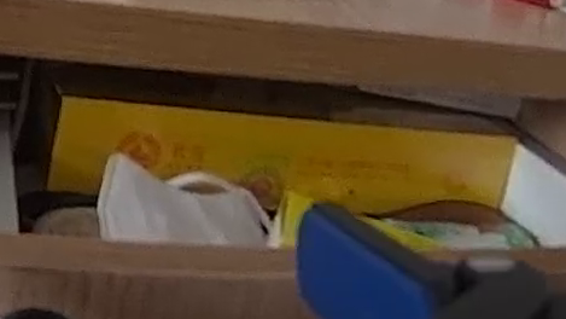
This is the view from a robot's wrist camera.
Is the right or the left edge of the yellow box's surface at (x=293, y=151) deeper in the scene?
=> right
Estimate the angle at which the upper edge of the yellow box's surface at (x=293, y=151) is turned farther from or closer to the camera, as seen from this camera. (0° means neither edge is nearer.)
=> 21° closer
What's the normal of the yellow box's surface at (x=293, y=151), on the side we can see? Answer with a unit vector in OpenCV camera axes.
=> (0.41, 0.33, -0.85)
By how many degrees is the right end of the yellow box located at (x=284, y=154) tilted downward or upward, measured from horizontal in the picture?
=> 7° down
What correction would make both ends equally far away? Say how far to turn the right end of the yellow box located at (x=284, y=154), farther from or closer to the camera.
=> turn it 30° closer to the camera
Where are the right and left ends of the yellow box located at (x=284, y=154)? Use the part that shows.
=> (x=512, y=179) and (x=54, y=122)
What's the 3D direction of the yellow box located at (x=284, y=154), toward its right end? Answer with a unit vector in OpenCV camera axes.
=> (0.88, 0.11, 0.47)
